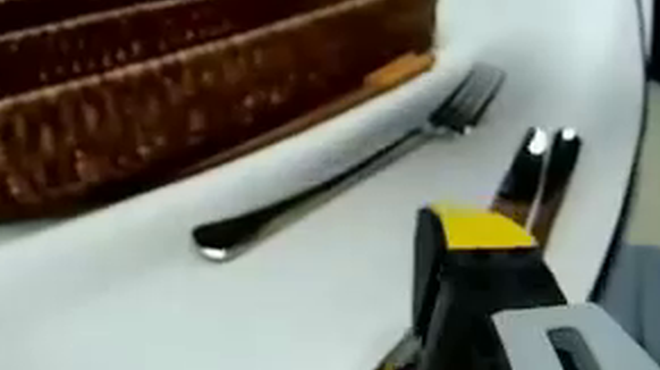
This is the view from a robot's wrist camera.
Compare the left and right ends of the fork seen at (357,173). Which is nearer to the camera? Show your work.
Ends: right (506,78); left (195,248)
Axis, left to right (right, down, forward): x=0.72, y=-0.35, z=0.60
Result: the left end
